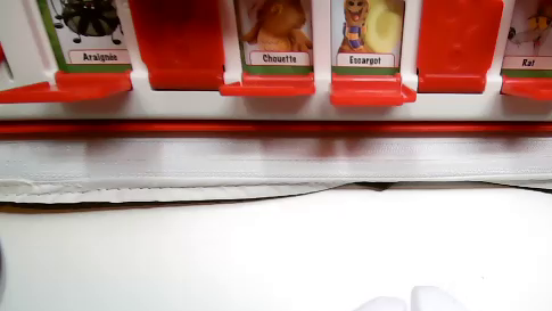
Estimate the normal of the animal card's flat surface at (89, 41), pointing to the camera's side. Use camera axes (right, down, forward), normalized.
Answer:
[-0.10, 0.38, -0.92]
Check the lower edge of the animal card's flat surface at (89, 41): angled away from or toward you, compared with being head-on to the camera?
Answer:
away from me
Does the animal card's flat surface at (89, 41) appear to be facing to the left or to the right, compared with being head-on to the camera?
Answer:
to the left
